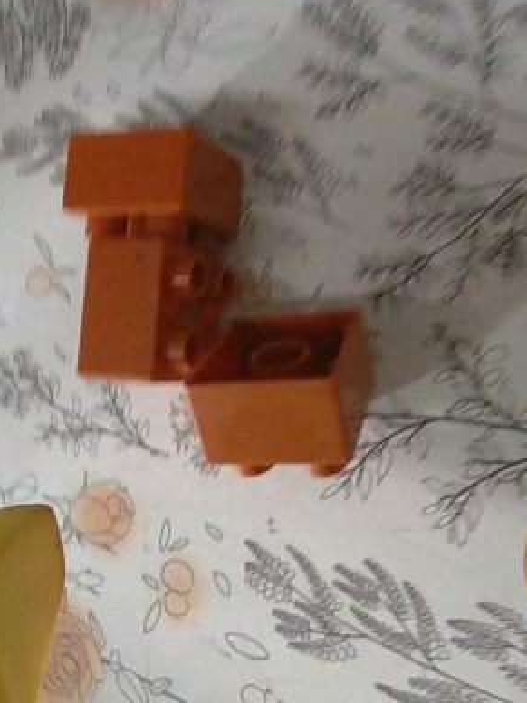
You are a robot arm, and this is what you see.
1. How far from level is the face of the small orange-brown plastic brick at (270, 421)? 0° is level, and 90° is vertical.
27°
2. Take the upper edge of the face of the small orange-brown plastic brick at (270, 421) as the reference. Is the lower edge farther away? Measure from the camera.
yes
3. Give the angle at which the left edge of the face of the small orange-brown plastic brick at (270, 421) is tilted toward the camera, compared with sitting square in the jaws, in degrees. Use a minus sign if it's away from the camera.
-14
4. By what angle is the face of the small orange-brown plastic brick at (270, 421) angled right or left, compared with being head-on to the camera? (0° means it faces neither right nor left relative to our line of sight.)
left by 17°
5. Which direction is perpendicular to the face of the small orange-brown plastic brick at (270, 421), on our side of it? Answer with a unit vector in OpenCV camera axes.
x=-0.27, y=0.42, z=-0.87
